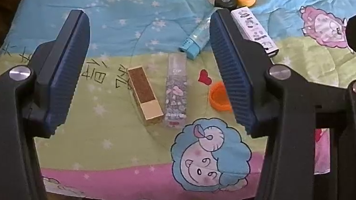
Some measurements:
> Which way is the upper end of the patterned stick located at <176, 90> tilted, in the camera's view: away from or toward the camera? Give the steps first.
Ends: upper <177, 52>; lower <175, 128>
Axis, lower to upper (right, down, forward): [0.02, -0.90, 0.44]
Result: Away
